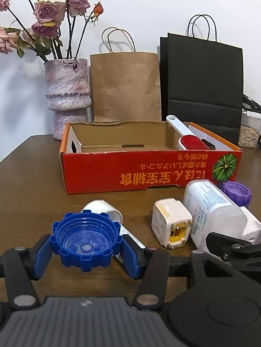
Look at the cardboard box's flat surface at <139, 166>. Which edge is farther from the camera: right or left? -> The right edge.
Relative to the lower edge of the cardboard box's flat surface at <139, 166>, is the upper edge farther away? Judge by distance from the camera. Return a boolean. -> False
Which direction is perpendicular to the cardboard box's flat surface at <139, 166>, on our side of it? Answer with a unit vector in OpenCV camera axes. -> x=0.22, y=0.48, z=-0.85
